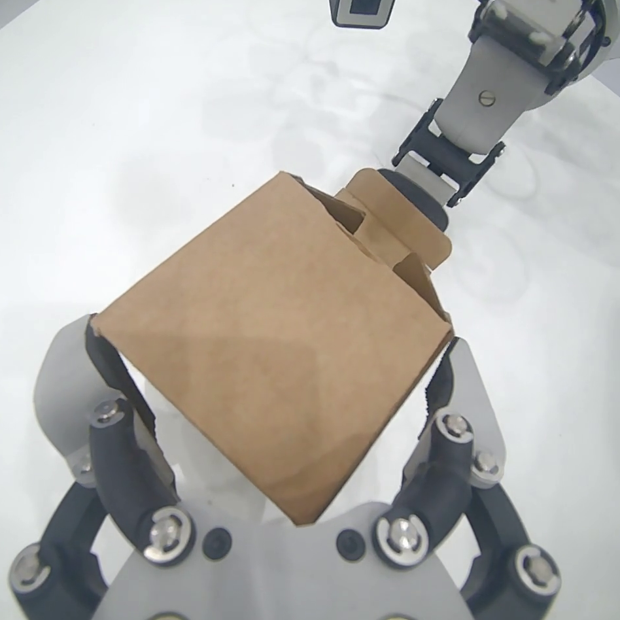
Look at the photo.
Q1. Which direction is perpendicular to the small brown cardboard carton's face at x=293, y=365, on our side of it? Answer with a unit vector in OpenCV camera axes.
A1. [0.26, -0.19, -0.95]

